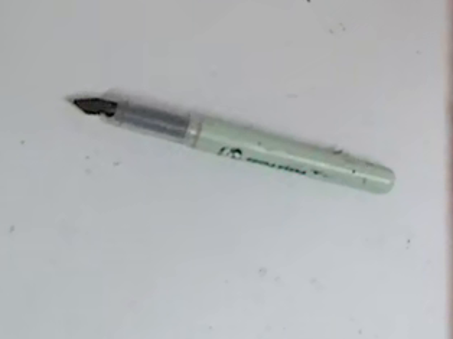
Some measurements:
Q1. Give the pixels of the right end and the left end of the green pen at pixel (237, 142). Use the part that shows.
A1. (393, 181) and (70, 100)

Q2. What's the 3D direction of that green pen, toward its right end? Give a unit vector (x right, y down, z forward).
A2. (0.95, 0.24, 0.17)

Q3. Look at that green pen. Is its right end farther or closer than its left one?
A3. farther

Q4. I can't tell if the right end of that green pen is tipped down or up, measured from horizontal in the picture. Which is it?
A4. down

